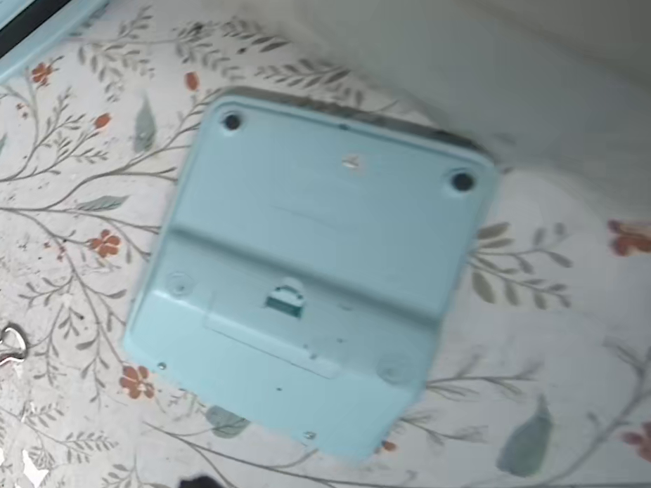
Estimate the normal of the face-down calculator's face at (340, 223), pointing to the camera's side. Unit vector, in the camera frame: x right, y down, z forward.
(0.28, -0.16, -0.95)
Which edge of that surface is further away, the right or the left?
The right edge
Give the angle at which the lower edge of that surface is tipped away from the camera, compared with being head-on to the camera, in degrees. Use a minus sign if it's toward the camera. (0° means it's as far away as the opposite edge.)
-12
